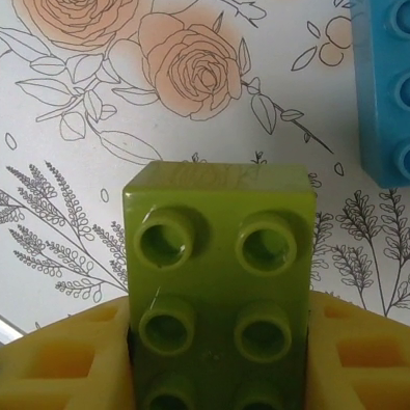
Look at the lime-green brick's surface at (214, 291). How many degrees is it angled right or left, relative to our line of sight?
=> left by 5°
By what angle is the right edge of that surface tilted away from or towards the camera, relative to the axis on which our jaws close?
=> towards by 5°
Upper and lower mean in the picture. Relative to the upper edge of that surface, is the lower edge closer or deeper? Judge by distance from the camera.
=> deeper
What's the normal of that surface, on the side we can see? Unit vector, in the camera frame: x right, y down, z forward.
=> x=-0.11, y=0.30, z=-0.95
